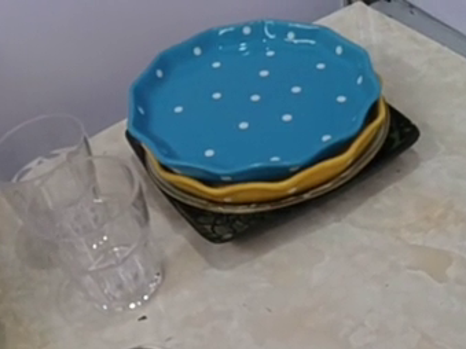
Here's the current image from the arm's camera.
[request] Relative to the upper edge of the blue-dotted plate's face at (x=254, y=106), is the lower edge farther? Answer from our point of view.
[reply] no
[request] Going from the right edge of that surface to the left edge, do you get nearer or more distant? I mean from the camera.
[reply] more distant
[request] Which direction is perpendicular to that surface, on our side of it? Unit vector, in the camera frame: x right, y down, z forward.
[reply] [-0.15, -0.71, -0.69]
